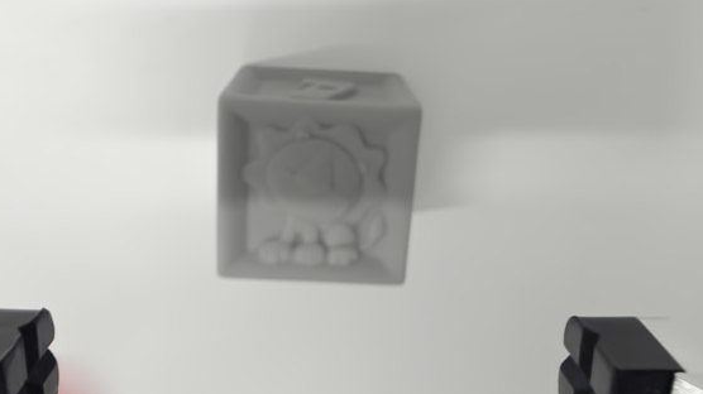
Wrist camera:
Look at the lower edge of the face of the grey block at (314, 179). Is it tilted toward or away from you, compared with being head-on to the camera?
Away

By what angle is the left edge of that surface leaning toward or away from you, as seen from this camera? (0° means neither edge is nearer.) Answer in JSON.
{"direction": "none", "degrees": 0}

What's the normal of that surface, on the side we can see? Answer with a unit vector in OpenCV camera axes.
(0.05, 0.32, -0.95)

